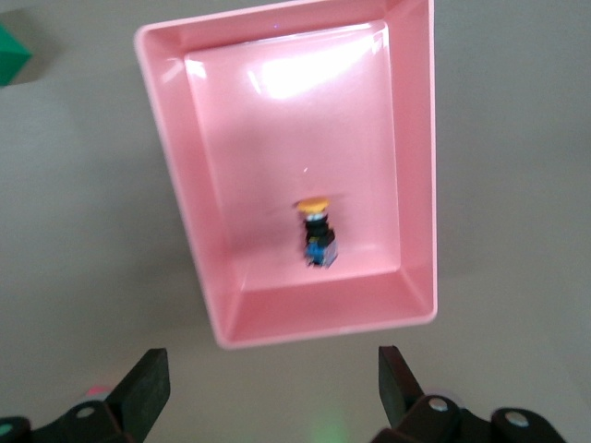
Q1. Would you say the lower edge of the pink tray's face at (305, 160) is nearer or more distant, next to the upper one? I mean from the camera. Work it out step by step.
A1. Normal (right, down, forward): (0.00, 0.36, -0.93)
Result: more distant

